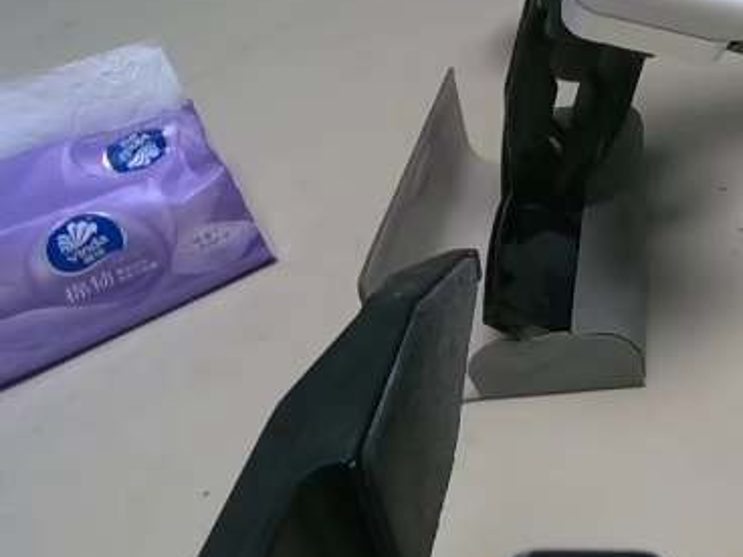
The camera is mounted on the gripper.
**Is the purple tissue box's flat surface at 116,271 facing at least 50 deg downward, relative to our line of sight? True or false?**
false

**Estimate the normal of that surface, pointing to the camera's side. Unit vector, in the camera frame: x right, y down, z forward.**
x=0.33, y=0.47, z=-0.82

